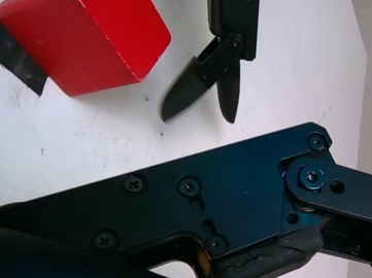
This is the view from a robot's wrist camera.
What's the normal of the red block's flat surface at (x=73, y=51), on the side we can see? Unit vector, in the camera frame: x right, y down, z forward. (-0.36, 0.69, -0.63)
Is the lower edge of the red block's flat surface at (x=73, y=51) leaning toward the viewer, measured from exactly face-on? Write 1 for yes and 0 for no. 0
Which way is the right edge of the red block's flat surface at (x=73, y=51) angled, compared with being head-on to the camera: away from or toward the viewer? toward
